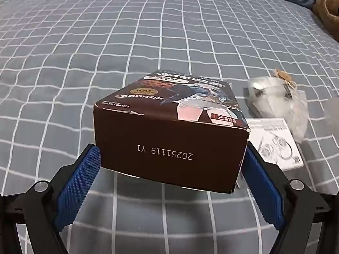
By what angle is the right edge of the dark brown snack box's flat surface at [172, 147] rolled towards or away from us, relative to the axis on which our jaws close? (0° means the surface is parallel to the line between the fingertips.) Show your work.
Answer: Normal (right, down, forward): (-0.17, 0.31, -0.94)
Line between the fingertips: (1.00, 0.00, 0.02)
Result: 11° towards us
